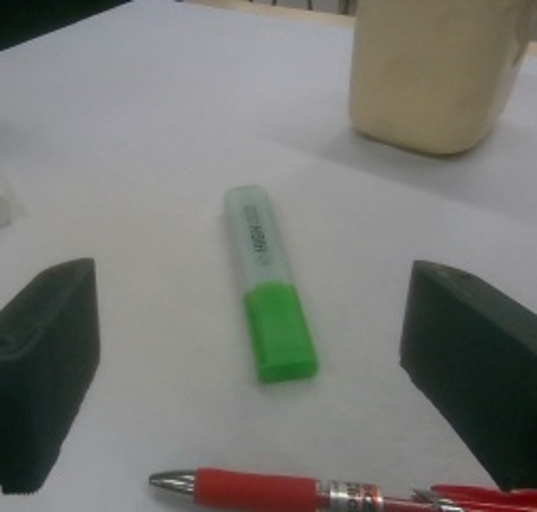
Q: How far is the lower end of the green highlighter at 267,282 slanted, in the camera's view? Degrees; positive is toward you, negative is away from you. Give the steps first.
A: Ends: lower 293,380; upper 242,187
Axis, upper to lower (right, down, forward): (0.19, 0.68, -0.71)
Result: 44
